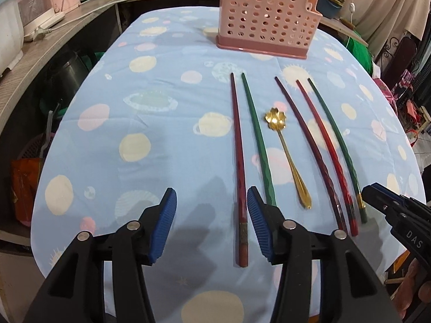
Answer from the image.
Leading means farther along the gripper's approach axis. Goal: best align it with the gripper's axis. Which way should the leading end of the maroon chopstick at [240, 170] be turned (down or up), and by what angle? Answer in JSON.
{"turn": "down", "degrees": 44}
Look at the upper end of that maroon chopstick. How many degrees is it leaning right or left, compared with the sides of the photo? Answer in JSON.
{"direction": "left", "degrees": 3}
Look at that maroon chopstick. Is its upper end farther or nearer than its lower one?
Farther
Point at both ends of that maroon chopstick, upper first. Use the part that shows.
[231, 73] and [243, 267]
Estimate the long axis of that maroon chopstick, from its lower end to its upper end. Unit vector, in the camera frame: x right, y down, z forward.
x=0.00, y=-0.90, z=0.43
